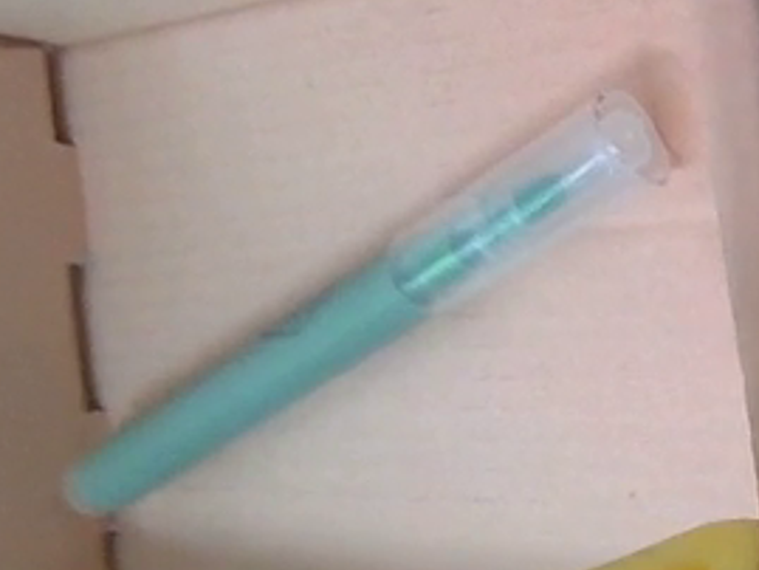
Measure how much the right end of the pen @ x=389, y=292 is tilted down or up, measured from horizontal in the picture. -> 34 degrees up
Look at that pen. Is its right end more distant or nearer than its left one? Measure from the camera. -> nearer
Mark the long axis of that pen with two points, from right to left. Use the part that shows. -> x=648, y=118 and x=72, y=505
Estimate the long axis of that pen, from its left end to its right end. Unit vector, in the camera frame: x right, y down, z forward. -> (0.61, -0.43, -0.67)
